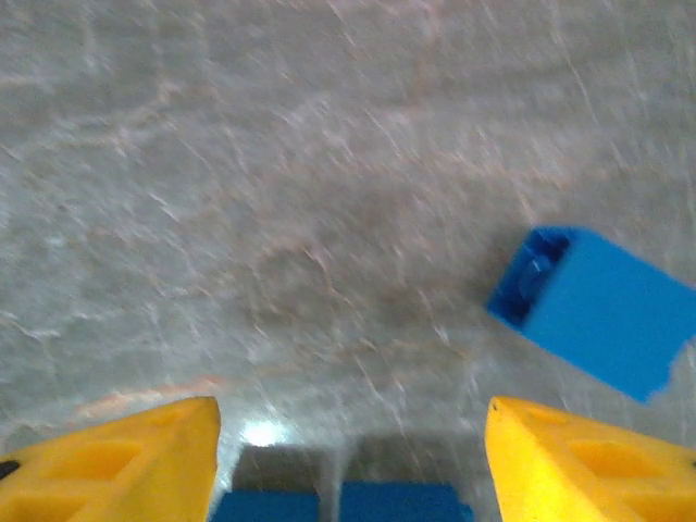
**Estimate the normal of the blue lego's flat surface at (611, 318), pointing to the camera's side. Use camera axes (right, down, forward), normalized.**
(-0.01, 0.11, -0.99)

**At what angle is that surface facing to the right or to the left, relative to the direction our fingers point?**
0°

